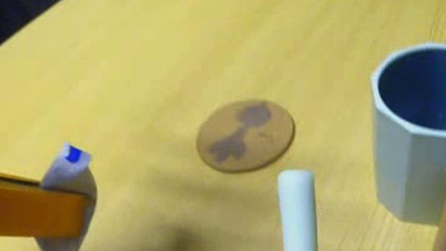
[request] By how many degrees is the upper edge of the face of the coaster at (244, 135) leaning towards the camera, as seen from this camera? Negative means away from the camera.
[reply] -44
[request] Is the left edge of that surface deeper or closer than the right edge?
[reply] deeper
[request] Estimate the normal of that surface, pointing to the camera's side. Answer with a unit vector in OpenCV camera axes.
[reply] (-0.27, -0.70, -0.66)
